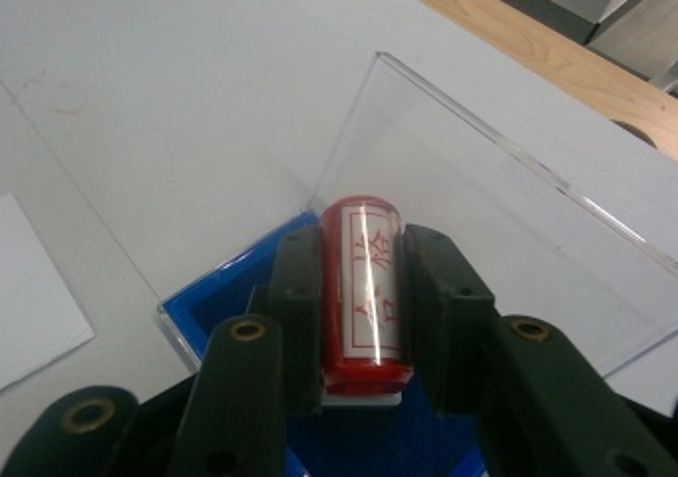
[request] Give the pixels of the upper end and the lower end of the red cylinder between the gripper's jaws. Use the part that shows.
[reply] column 358, row 197 and column 363, row 394
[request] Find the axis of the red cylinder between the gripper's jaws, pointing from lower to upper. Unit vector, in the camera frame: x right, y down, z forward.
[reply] [0.00, -0.88, 0.47]
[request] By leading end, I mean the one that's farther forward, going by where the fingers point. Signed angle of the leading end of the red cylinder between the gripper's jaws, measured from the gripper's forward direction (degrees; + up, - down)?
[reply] 44
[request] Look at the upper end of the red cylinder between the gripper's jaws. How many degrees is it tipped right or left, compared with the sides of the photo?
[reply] 1° left
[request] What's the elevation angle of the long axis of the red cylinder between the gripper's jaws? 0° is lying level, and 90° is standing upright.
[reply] 5°
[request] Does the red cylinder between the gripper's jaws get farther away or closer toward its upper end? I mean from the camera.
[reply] farther away
